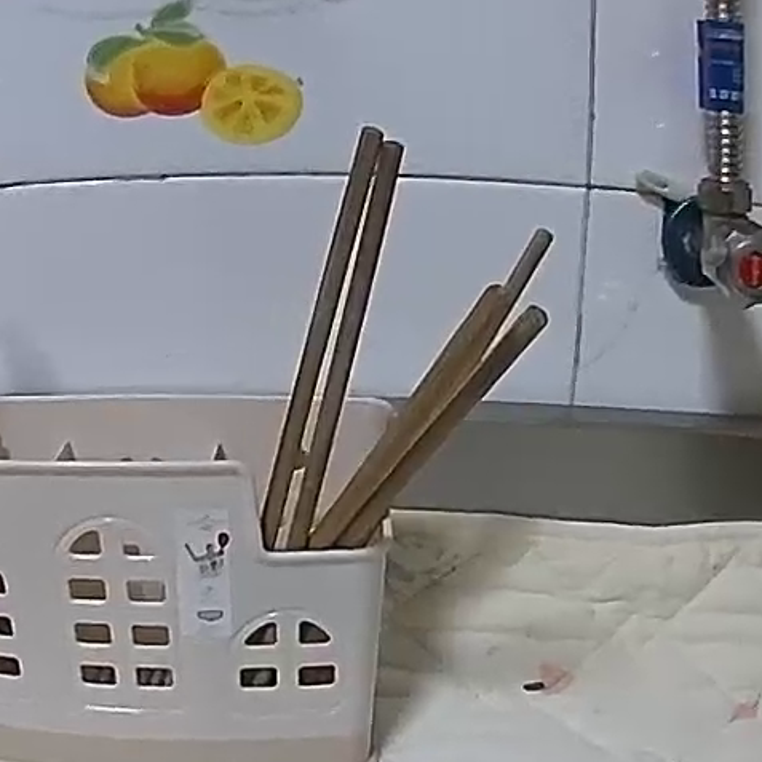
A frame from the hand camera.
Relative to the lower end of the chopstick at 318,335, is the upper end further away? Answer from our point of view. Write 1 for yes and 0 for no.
0
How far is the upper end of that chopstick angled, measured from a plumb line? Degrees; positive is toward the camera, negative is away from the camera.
-1
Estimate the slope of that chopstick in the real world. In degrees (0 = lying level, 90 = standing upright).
76 deg.
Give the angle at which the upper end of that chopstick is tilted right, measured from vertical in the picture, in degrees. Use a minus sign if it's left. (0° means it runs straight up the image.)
15
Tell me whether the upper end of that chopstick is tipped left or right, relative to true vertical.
Right.
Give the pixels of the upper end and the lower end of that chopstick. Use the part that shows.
372,126 and 262,545
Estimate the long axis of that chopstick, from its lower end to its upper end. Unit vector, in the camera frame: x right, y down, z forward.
x=0.27, y=-0.92, z=-0.27
